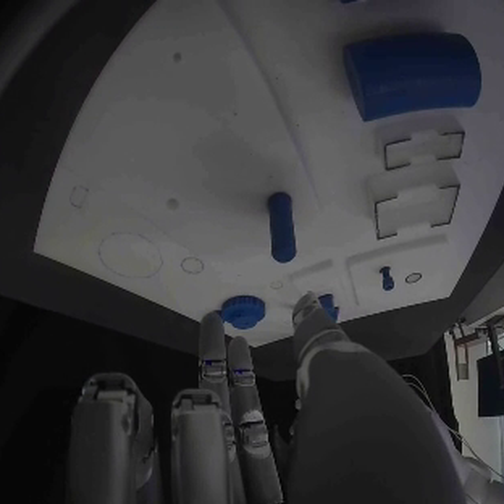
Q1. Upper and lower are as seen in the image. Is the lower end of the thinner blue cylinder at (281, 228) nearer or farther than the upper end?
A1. nearer

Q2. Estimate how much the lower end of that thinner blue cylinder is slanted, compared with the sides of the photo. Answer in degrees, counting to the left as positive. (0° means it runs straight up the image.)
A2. -4

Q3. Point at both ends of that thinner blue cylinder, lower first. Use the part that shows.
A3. (284, 262) and (279, 192)

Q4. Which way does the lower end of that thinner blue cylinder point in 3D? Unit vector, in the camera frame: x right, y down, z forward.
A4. x=0.03, y=0.86, z=-0.50

